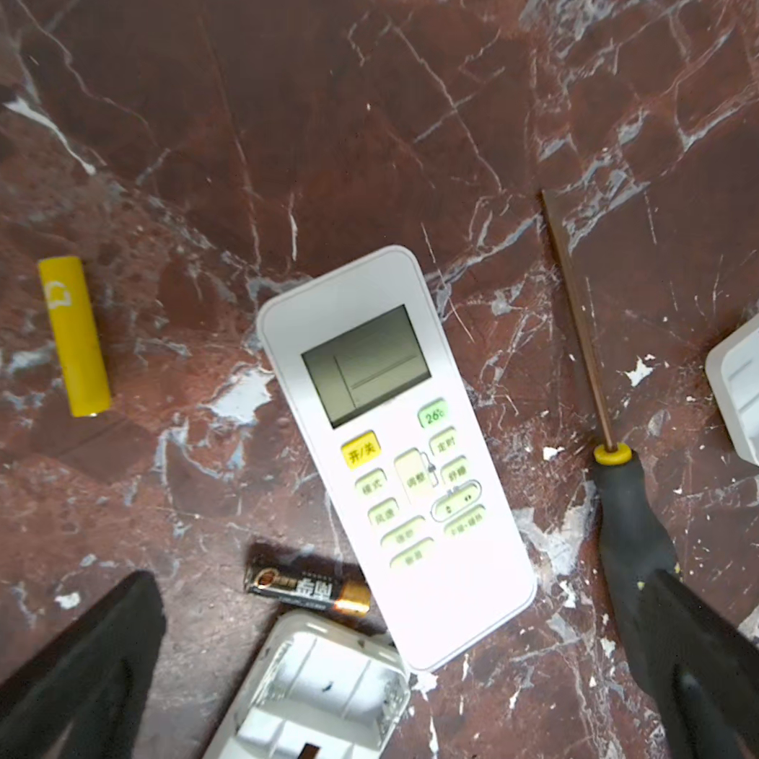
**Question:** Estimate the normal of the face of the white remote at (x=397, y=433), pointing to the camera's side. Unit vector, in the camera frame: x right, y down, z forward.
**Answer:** x=0.23, y=0.17, z=-0.96

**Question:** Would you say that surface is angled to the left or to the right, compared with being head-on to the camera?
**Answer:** To the right.

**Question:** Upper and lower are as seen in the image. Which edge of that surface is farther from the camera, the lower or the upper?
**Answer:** The lower edge.

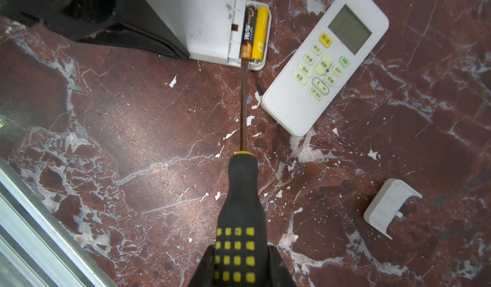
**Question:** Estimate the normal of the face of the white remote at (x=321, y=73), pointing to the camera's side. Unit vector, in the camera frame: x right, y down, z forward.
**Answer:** x=0.09, y=0.03, z=-1.00

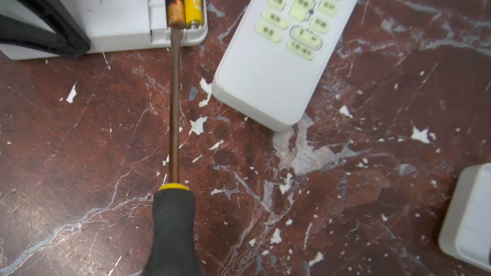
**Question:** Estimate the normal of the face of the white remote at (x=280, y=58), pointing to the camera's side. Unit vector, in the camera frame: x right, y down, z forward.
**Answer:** x=0.31, y=-0.27, z=-0.91

